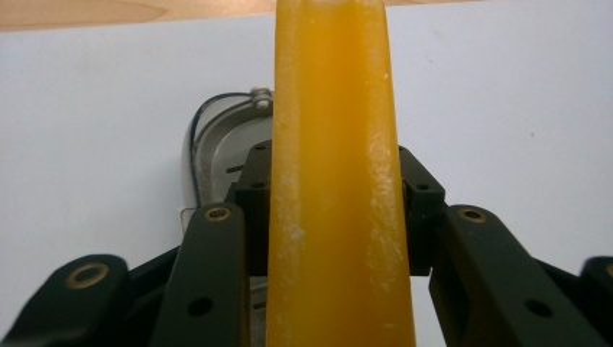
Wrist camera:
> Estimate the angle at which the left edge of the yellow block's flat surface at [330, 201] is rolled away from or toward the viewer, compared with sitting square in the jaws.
Away by 2 degrees.
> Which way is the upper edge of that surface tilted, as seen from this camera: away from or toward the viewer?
Away.
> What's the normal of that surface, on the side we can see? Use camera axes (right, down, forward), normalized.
x=-0.03, y=-0.26, z=-0.96
